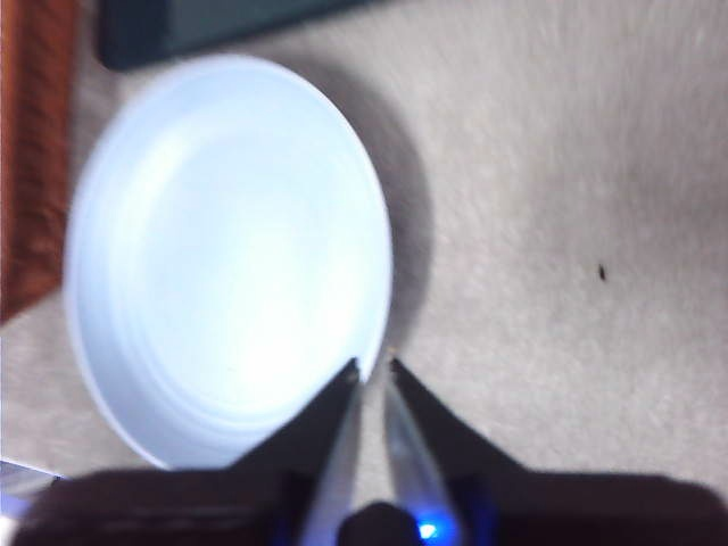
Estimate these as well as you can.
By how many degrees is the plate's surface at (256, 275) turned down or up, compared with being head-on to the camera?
1° up

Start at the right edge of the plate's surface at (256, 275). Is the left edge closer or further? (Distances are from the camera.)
further

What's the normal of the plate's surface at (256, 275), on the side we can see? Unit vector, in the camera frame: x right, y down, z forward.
(-0.46, -0.02, -0.89)

